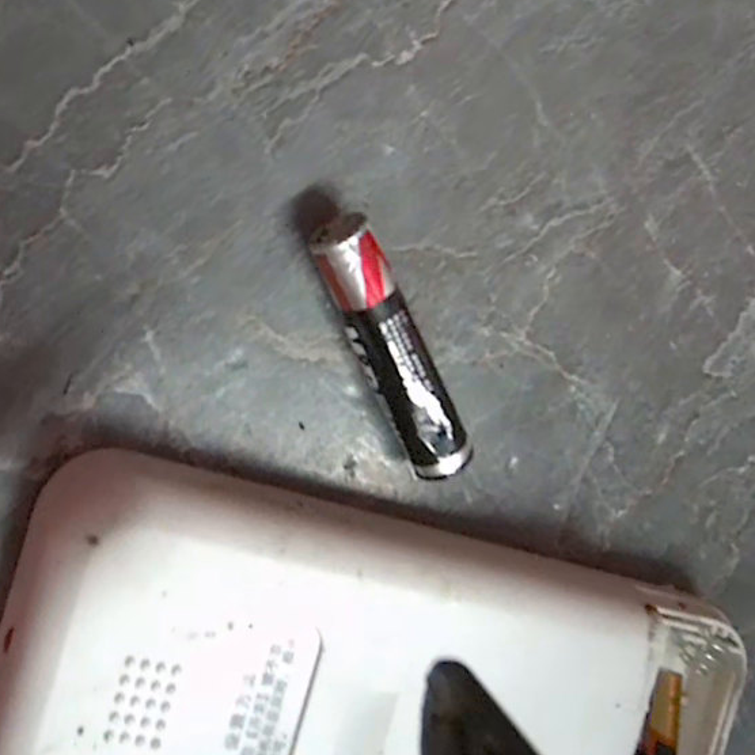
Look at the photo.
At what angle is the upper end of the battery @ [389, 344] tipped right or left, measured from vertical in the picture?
left by 25 degrees
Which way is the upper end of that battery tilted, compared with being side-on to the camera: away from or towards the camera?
towards the camera
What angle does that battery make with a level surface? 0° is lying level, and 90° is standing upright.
0 degrees
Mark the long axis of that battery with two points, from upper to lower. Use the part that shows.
[332, 220] and [450, 475]
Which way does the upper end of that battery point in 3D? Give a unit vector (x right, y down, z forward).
x=-0.39, y=-0.80, z=-0.46
